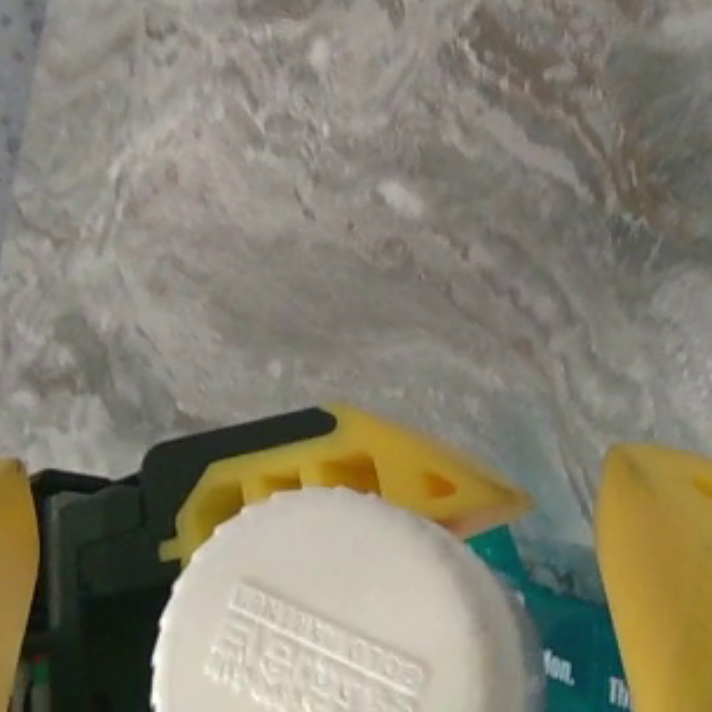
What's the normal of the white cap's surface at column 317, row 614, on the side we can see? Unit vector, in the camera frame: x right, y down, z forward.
x=-0.25, y=-0.32, z=-0.91

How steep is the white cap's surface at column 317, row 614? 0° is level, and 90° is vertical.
31°.

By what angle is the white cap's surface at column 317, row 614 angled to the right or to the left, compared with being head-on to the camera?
To the left by 17°.

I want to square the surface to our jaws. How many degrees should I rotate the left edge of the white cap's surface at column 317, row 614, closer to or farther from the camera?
Turn it closer to the camera by 17°.

